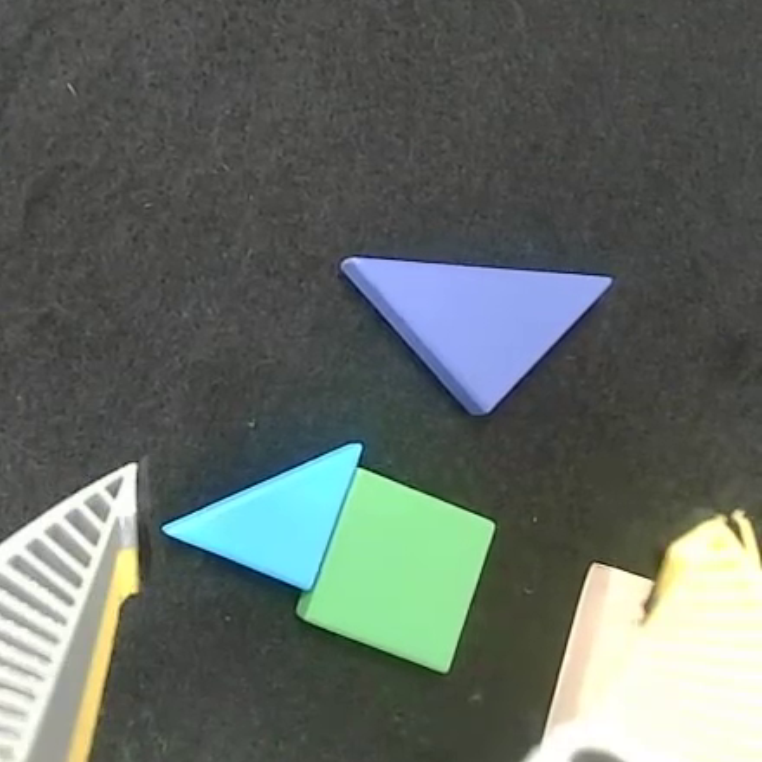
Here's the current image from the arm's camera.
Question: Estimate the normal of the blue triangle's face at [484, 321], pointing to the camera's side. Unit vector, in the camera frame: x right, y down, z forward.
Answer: (0.37, -0.07, -0.93)

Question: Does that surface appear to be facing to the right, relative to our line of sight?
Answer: yes

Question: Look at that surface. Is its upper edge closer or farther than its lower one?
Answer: farther

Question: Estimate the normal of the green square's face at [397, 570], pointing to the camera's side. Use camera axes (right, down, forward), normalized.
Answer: (0.38, -0.05, -0.92)

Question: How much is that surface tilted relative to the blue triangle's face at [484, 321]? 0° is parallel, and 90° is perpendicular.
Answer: 1°

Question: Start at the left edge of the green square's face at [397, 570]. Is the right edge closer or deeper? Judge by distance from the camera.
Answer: deeper

